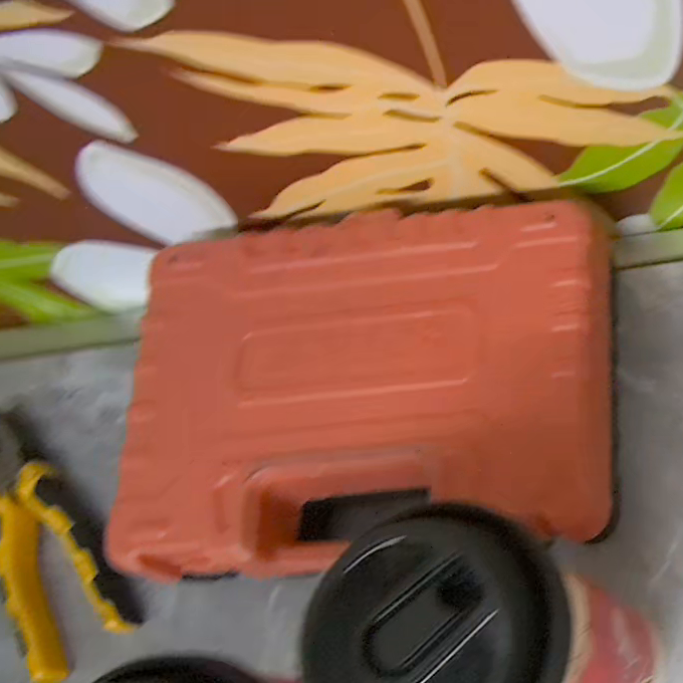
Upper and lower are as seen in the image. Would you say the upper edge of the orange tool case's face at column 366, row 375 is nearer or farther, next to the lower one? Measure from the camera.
farther
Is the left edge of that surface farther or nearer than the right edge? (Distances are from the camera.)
farther
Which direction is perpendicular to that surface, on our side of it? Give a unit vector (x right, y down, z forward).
(-0.57, -0.42, -0.70)
